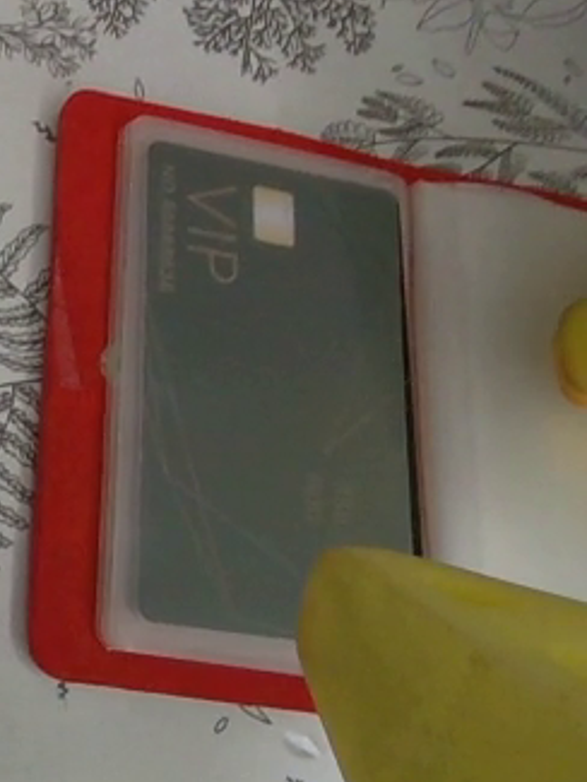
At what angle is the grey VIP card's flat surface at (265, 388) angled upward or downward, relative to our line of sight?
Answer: up by 12°
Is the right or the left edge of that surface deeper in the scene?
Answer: right
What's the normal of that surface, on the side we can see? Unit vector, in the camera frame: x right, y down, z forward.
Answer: (0.58, -0.17, -0.80)
